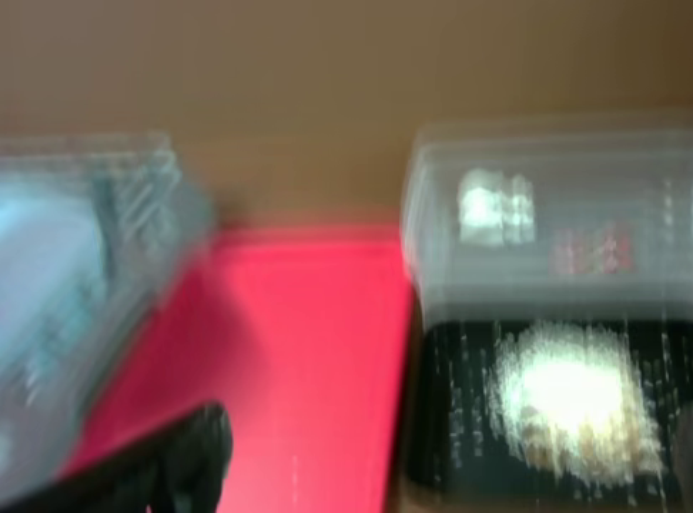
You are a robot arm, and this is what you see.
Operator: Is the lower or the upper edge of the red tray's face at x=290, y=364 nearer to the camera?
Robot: lower
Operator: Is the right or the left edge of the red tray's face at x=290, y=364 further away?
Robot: left
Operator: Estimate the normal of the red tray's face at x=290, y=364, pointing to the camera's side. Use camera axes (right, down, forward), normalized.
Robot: (-0.28, -0.66, -0.70)
